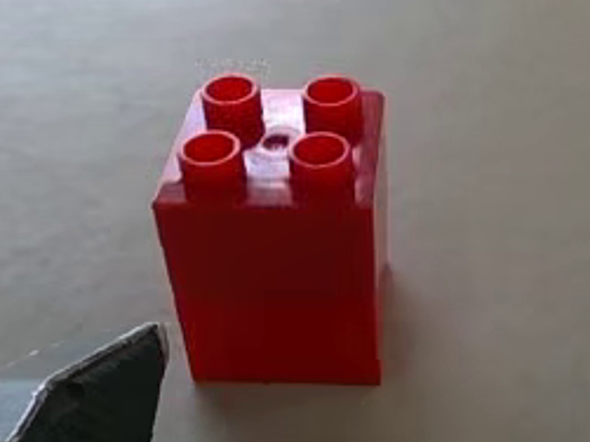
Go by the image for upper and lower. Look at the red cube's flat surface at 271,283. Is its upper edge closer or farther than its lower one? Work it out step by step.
Normal (right, down, forward): x=-0.15, y=0.55, z=-0.82
Result: closer
